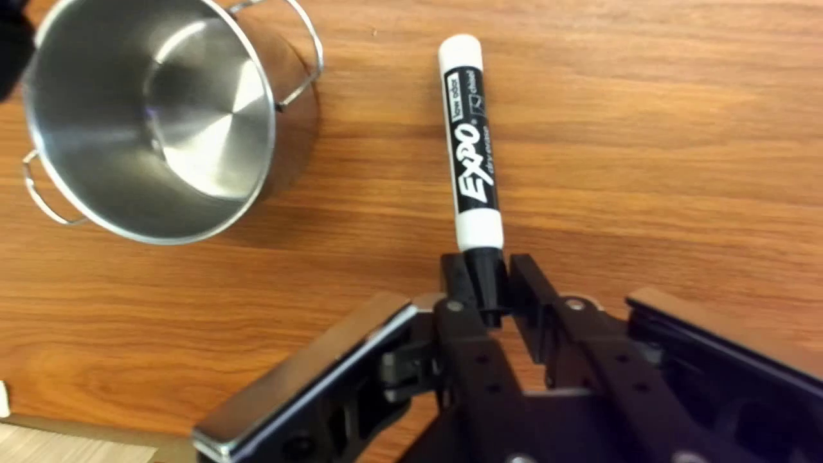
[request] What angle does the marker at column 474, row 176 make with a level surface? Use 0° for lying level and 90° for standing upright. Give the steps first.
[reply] Ends: upper column 459, row 34; lower column 488, row 309
Axis, lower to upper (right, down, forward): (-0.06, -0.95, 0.30)
Up: (-0.12, 0.28, -0.95)
Result: 33°
